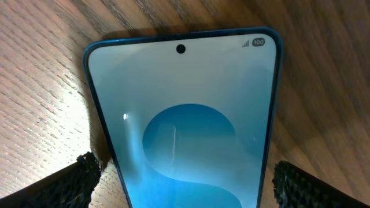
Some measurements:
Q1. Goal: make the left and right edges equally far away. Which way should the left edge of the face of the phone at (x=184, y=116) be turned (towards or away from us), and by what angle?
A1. Turn it away from us by 2 deg

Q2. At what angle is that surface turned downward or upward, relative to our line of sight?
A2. Downward by 28 deg

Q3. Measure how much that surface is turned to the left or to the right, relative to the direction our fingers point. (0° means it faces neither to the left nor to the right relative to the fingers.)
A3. To the right by 3 deg

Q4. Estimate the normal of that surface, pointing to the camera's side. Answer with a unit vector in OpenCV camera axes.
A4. x=0.04, y=0.41, z=-0.91

